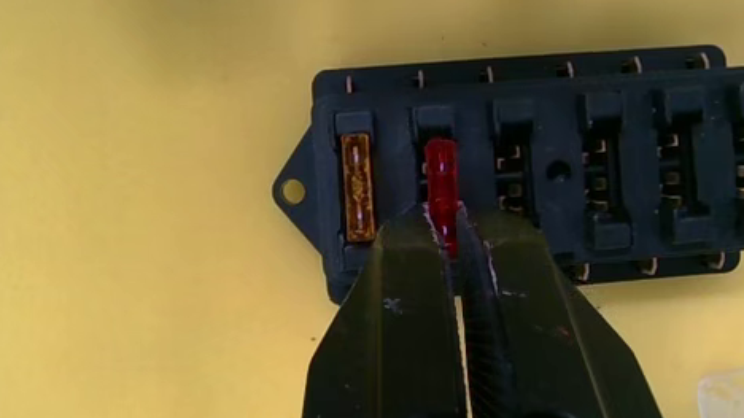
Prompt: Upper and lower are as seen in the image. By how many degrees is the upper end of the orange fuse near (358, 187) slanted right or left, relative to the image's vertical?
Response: 4 degrees left

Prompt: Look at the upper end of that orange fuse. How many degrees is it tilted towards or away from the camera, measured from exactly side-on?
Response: 2 degrees away from the camera

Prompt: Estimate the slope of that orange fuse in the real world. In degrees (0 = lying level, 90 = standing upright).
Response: 3 degrees

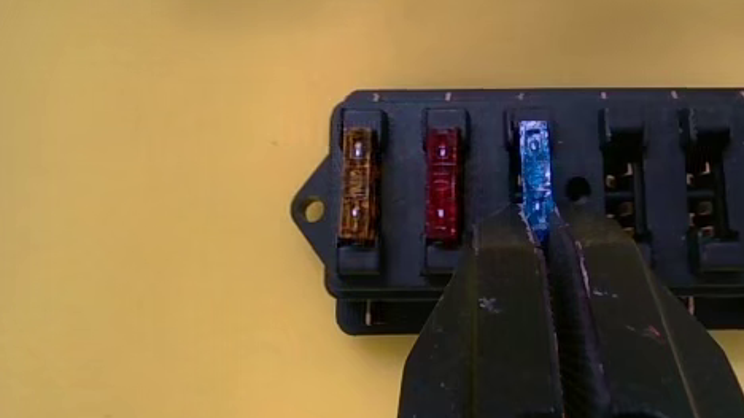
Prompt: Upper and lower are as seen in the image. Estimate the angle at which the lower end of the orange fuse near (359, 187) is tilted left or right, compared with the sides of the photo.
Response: 0 degrees

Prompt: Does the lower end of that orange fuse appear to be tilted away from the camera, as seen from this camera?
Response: no

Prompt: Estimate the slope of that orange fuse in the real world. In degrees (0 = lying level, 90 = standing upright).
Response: 0 degrees

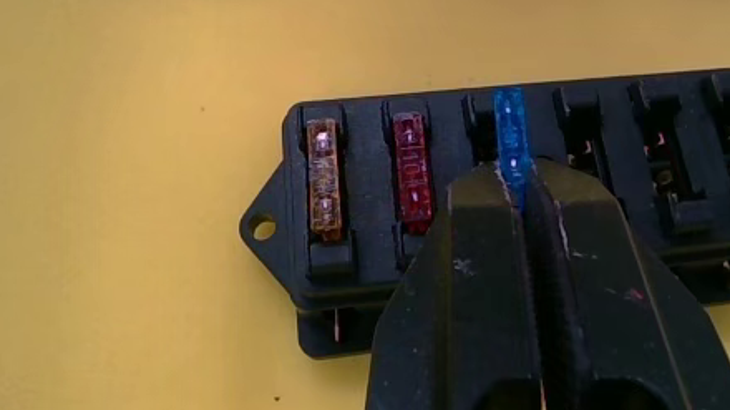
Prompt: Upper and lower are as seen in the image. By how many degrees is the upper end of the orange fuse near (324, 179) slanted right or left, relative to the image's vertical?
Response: 4 degrees left

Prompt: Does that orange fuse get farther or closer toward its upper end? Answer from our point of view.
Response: farther

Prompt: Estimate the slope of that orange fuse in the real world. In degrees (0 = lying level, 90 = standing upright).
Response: 9 degrees

